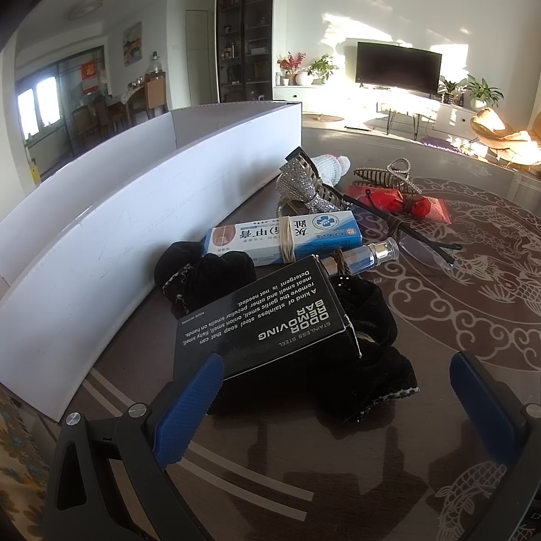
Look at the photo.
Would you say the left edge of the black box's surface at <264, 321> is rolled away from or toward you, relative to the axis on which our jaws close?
away from me
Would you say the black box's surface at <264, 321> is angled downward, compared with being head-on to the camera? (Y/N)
N
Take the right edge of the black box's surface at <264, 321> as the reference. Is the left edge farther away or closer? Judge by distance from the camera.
farther away
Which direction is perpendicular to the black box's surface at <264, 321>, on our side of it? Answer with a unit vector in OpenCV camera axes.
[-0.43, -0.67, -0.61]
